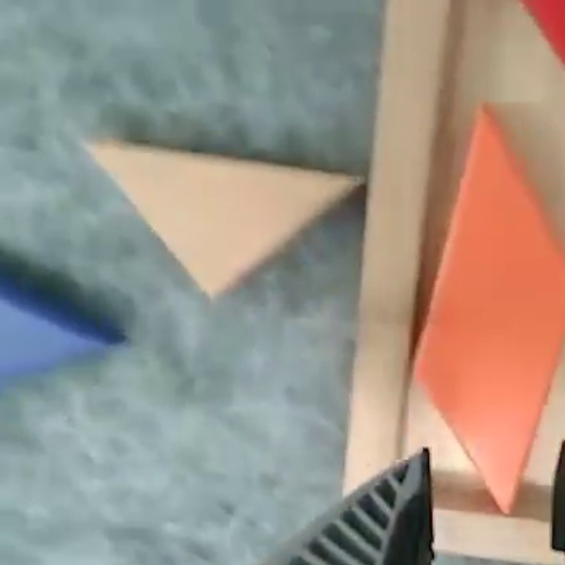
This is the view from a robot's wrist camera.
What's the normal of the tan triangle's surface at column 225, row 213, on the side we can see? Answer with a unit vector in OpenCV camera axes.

(-0.31, 0.16, -0.94)

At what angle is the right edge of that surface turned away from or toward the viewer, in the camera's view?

Toward the viewer by 22°.

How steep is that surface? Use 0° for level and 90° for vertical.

3°.

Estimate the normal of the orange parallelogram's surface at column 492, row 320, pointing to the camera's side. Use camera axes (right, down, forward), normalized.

(-0.42, 0.11, -0.90)

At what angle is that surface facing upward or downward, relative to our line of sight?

Downward by 9°.

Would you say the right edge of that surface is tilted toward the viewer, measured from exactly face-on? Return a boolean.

True

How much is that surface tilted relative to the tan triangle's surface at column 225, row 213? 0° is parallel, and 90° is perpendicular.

7°.

